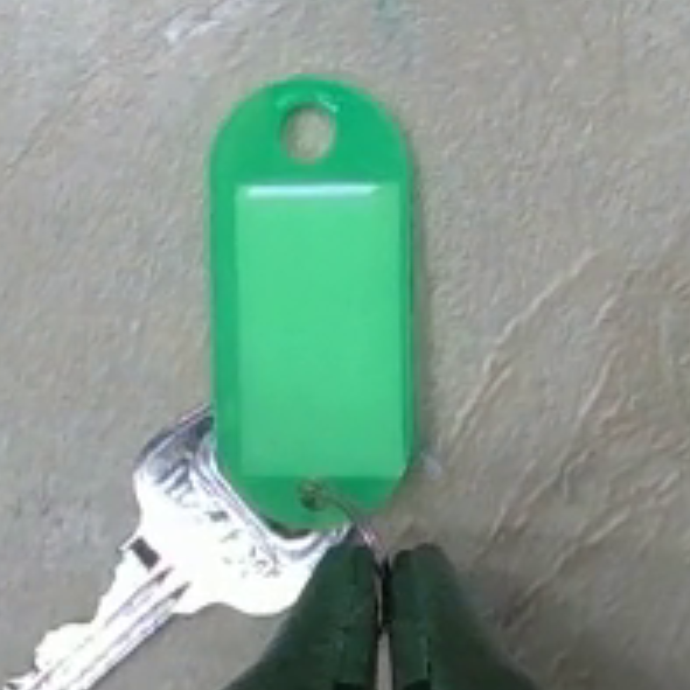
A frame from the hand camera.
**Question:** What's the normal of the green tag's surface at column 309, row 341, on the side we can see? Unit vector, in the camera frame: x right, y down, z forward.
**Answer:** (-0.15, 0.07, -0.99)

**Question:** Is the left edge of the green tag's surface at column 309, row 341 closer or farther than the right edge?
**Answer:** farther

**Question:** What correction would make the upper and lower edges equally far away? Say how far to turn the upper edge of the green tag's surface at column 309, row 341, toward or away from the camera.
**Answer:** turn it away from the camera by 4°

